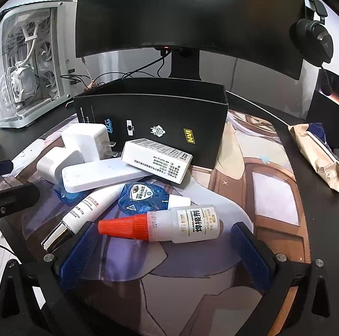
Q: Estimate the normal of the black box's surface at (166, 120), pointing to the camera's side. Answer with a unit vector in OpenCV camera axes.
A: x=-0.28, y=0.61, z=-0.74
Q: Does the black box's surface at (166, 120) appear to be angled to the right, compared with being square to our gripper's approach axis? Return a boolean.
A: false
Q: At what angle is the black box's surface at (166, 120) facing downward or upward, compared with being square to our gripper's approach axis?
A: down by 29°
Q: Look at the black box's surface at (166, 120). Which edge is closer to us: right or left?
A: right
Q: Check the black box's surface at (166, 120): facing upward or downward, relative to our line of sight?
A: down
